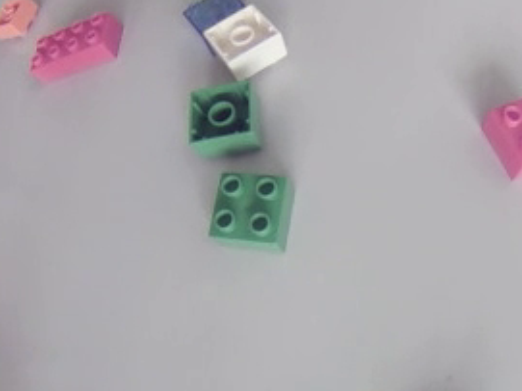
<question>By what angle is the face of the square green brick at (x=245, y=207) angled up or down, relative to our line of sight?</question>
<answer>up by 19°</answer>
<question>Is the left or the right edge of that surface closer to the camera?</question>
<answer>the right edge</answer>
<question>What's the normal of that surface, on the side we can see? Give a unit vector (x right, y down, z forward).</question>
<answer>(-0.23, -0.34, -0.91)</answer>
